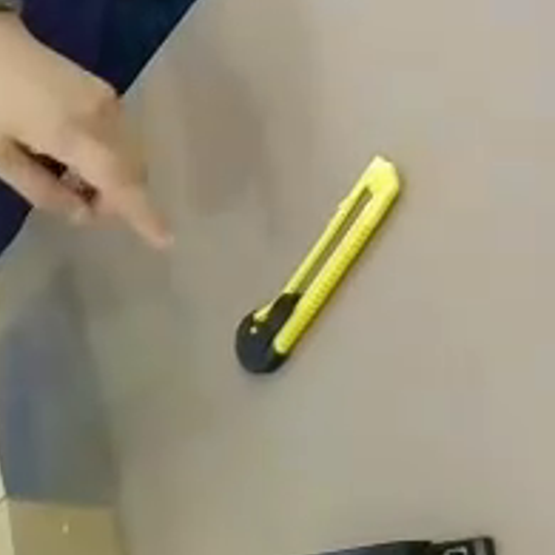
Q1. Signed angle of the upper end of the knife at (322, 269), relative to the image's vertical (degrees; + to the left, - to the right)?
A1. -36

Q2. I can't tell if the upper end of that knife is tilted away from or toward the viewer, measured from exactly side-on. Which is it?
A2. toward

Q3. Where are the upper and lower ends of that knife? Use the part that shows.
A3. (396, 166) and (246, 371)

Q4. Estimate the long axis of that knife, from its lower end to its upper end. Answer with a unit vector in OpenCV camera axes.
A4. (0.55, -0.74, -0.38)

